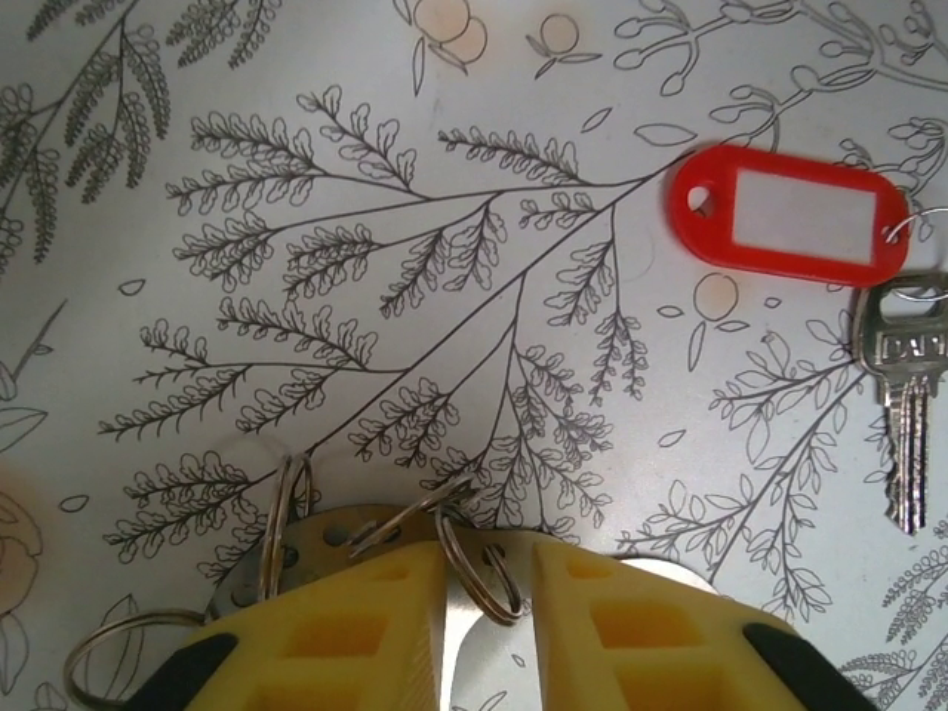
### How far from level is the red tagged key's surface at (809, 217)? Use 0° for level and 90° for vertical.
6°

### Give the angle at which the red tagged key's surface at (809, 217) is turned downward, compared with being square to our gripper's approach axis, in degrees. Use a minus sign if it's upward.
-26

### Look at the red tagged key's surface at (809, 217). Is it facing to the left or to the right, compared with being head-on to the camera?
right

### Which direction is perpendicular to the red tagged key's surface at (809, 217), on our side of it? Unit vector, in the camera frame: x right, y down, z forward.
(0.13, -0.01, -0.99)

